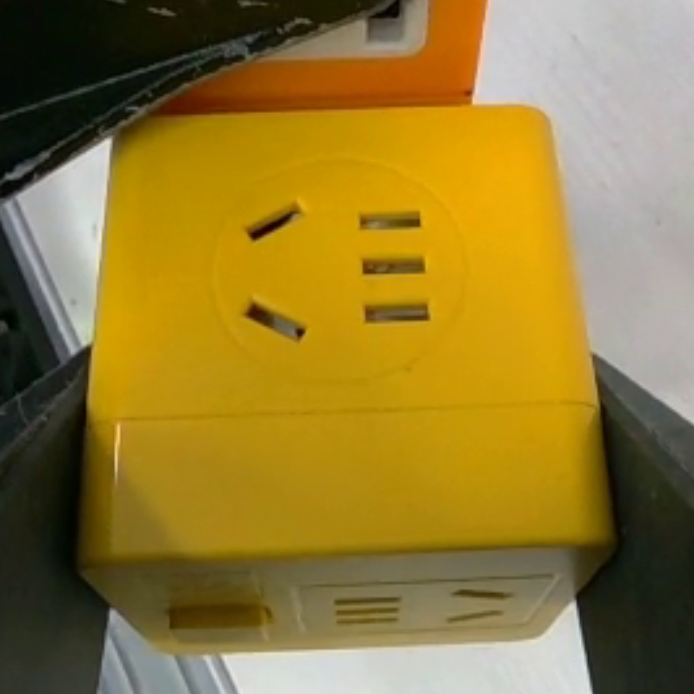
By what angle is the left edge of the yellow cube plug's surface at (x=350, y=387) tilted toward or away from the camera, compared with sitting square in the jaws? 0 degrees
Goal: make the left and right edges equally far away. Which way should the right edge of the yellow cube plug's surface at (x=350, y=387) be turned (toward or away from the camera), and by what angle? 0 degrees
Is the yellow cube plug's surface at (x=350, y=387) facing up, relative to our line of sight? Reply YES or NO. YES
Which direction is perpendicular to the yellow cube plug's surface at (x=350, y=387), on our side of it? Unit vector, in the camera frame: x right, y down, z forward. x=-0.01, y=-0.32, z=-0.95
